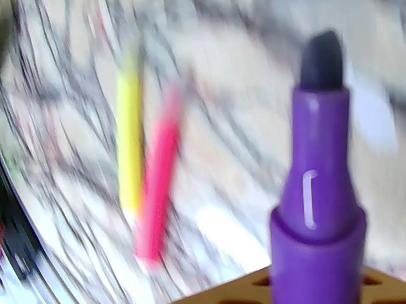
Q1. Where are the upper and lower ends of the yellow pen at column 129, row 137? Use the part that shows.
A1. column 131, row 48 and column 133, row 224

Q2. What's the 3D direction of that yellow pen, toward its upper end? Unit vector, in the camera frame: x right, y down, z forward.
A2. [-0.05, -0.98, 0.17]

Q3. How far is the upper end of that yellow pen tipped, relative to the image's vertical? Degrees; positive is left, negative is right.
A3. 1

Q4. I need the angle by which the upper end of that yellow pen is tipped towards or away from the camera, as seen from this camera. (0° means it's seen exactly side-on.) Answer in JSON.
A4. {"direction": "away", "degrees": 13}

